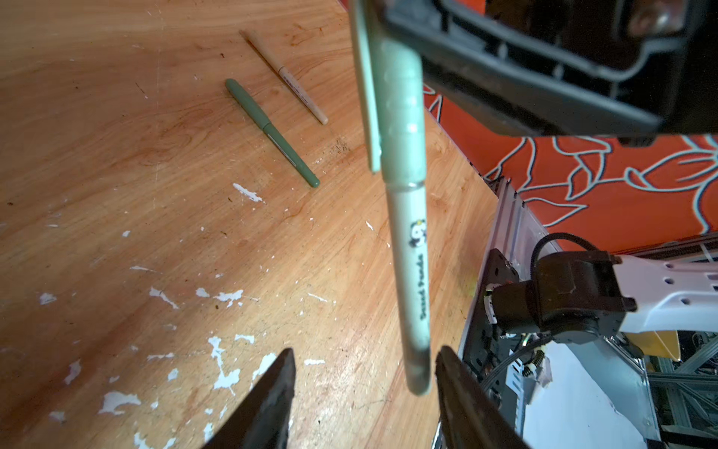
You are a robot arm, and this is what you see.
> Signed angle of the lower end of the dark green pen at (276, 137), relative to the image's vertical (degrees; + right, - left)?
40
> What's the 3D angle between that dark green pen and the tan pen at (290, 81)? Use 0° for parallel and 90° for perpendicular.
2°
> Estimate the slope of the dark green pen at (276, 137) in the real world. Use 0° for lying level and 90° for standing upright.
1°
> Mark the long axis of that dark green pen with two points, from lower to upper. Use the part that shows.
(317, 186) and (227, 78)
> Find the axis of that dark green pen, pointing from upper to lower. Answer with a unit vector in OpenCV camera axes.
x=0.66, y=0.74, z=0.11
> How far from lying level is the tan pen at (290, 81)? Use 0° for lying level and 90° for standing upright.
0°
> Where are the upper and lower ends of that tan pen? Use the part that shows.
(247, 30) and (326, 123)
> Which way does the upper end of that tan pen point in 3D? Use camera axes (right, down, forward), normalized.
x=-0.68, y=-0.72, z=-0.12
